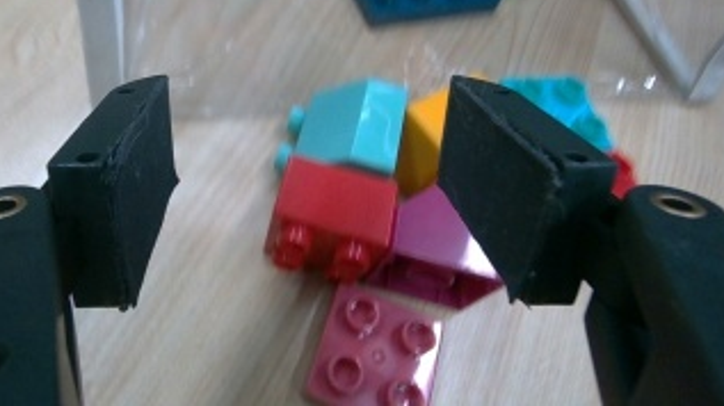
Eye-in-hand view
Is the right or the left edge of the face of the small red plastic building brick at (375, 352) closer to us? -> the left edge
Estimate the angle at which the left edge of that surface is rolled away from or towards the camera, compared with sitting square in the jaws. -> towards the camera by 4°
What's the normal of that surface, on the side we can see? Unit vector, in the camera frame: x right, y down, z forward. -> (0.22, -0.34, -0.91)
